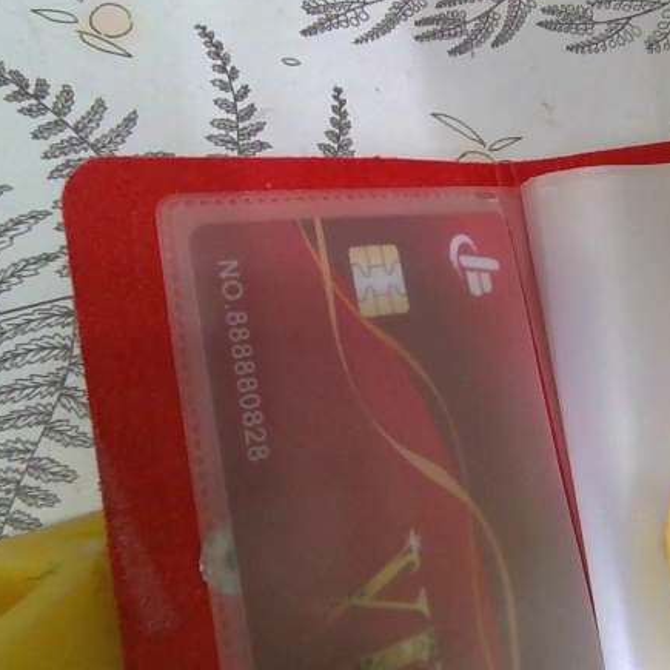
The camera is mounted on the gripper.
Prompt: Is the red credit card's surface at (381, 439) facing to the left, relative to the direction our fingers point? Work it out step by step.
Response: Normal (right, down, forward): x=0.30, y=-0.14, z=-0.94
Fingers: x=0.12, y=-0.49, z=0.87
Result: No.

